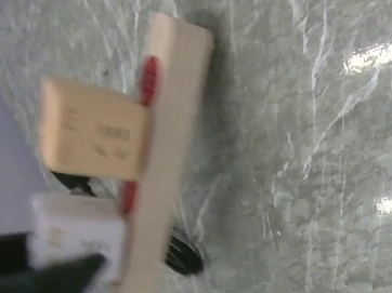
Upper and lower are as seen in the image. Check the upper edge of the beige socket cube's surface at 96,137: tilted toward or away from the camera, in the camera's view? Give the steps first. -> Normal (right, down, forward): x=0.35, y=0.20, z=-0.91
Result: Toward
